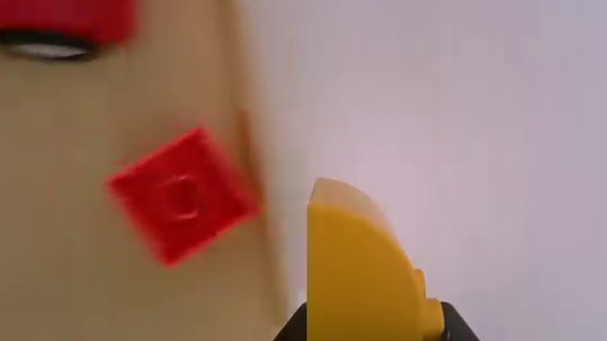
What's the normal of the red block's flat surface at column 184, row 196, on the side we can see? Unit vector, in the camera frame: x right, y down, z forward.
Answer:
(0.13, 0.06, -0.99)
